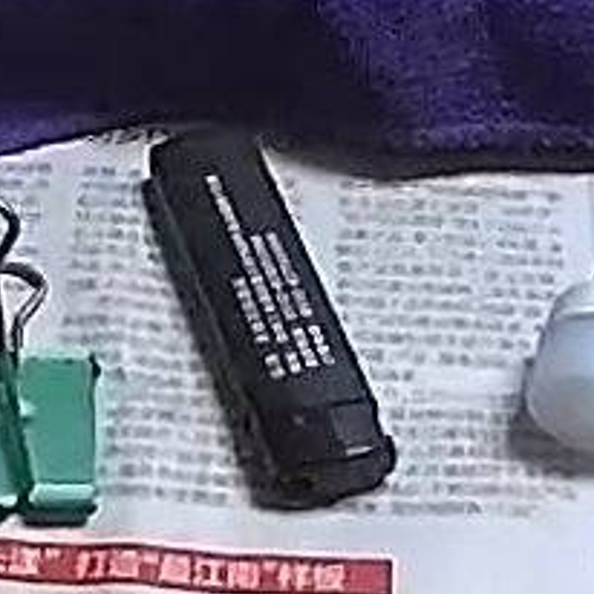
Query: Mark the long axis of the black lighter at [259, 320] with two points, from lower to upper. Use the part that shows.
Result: [337, 510] and [181, 130]
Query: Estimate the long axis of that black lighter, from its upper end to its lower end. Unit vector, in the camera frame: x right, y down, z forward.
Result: x=0.33, y=0.76, z=-0.56
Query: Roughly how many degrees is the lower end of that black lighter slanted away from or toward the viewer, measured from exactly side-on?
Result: 34° toward
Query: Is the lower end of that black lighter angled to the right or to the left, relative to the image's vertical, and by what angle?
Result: 22° right
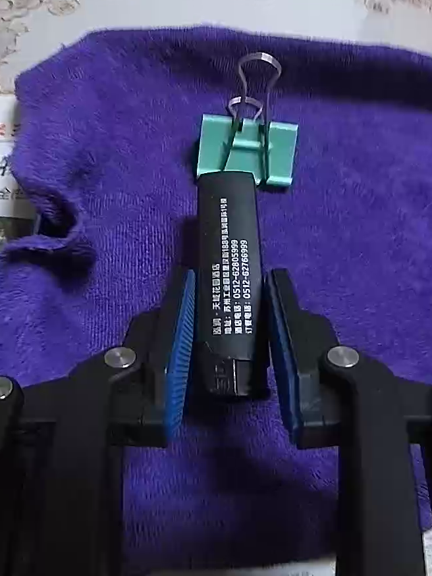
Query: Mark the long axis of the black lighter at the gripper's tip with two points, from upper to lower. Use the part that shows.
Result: [224, 171] and [234, 397]
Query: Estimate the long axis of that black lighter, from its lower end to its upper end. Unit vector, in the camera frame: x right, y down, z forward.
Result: x=-0.03, y=-0.95, z=0.32
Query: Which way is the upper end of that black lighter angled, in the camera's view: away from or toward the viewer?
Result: Away
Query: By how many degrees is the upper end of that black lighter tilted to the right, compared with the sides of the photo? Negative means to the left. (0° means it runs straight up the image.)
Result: -3
